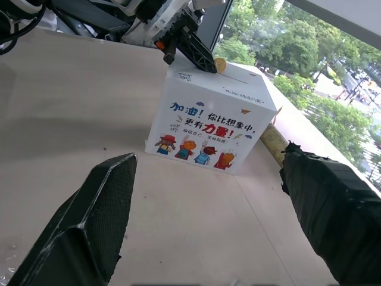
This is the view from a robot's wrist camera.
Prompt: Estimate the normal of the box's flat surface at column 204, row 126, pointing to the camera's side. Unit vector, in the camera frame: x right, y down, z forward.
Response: [-0.08, 0.61, -0.79]

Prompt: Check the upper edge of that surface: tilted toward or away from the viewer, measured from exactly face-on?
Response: toward

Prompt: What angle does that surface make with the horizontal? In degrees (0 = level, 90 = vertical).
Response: 86°

